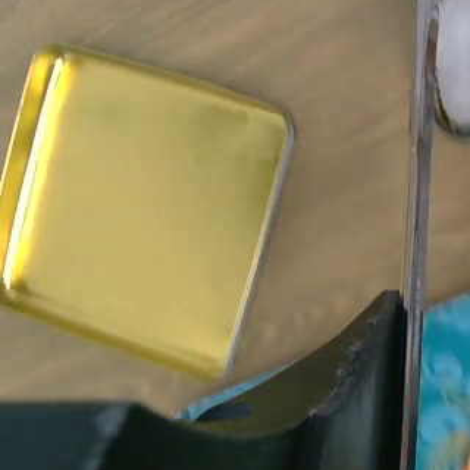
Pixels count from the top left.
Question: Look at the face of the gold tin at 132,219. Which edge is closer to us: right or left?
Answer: The right edge

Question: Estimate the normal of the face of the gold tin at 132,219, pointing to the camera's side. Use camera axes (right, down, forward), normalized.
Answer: [-0.49, 0.04, -0.87]

